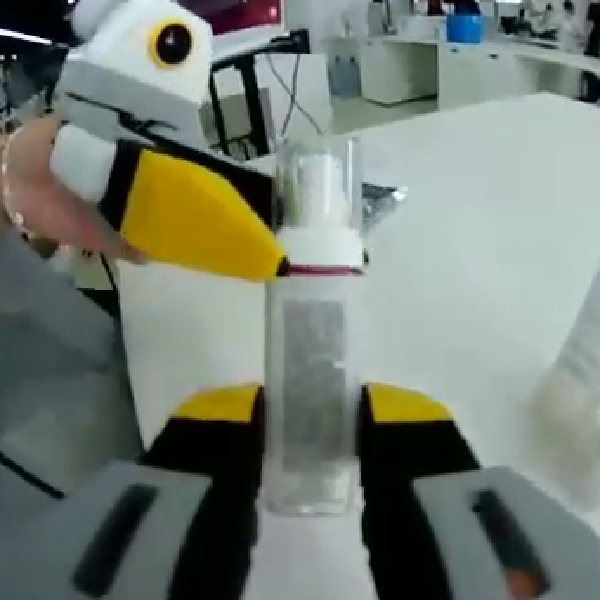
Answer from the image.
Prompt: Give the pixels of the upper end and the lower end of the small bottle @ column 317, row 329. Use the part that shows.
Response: column 327, row 139 and column 304, row 515

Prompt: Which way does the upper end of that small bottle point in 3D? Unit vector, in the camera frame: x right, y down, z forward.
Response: x=0.07, y=-1.00, z=0.05

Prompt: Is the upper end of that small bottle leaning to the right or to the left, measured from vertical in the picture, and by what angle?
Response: 4 degrees right

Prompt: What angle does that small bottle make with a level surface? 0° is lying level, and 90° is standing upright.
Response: 43 degrees

